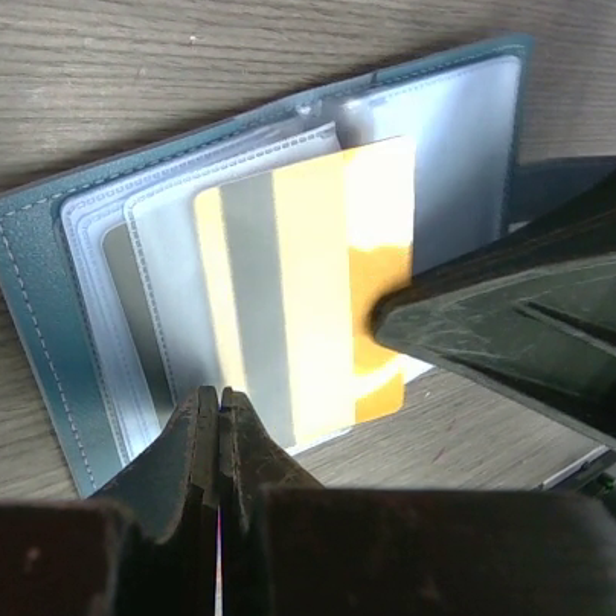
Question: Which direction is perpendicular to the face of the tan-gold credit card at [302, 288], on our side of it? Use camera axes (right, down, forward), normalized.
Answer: (0.43, 0.41, -0.80)

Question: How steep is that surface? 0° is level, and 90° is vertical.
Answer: 17°.

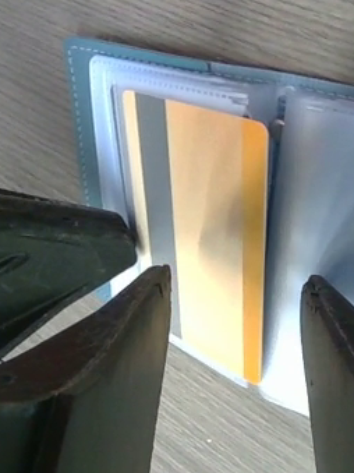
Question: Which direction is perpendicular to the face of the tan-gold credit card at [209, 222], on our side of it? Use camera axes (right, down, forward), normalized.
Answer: (-0.66, 0.39, -0.64)

